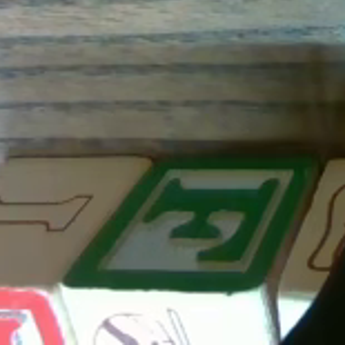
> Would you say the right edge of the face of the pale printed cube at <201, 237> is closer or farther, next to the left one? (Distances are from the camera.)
closer
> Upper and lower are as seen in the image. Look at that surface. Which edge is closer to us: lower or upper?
lower
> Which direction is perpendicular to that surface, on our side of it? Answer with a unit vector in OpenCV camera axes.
x=-0.23, y=-0.83, z=-0.52
